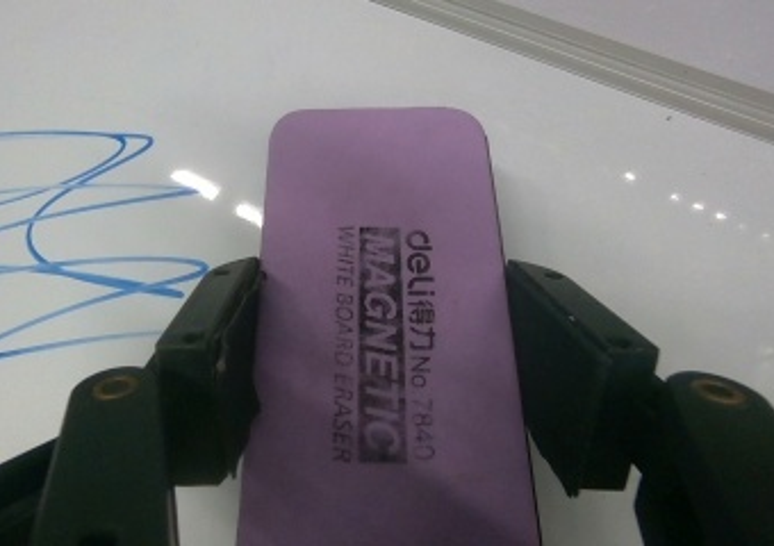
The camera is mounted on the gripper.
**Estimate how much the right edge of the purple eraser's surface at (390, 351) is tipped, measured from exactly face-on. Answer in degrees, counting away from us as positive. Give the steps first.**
Normal (right, down, forward): (0.06, -0.36, -0.93)
Result: 4

